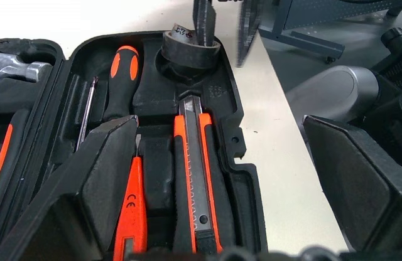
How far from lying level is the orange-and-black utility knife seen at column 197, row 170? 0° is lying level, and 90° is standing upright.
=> 4 deg.
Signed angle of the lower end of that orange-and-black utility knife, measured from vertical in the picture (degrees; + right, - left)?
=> 6
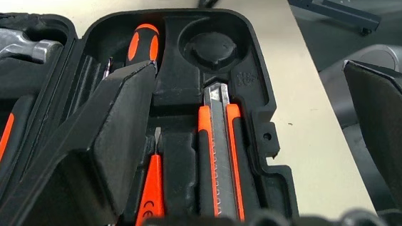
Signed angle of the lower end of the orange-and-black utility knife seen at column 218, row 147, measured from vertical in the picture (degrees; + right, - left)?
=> 2
